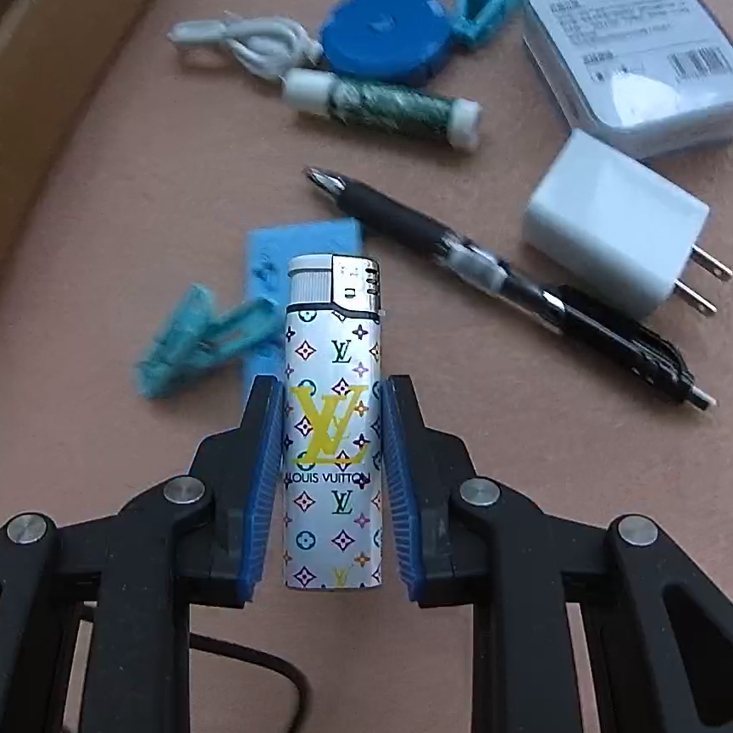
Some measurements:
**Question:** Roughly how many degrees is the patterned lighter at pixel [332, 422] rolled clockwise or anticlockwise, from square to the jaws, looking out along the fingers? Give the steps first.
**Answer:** Ends: upper [331, 254]; lower [334, 589]
Axis, lower to upper (right, down, forward): x=-0.03, y=-0.98, z=0.18
Fingers: x=-0.07, y=-0.45, z=0.89
Result: anticlockwise by 1 degree

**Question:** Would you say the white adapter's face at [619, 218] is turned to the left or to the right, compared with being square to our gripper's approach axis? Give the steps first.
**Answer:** Normal (right, down, forward): x=-0.21, y=-0.15, z=-0.97
Fingers: x=-0.07, y=-0.45, z=0.89
Result: left

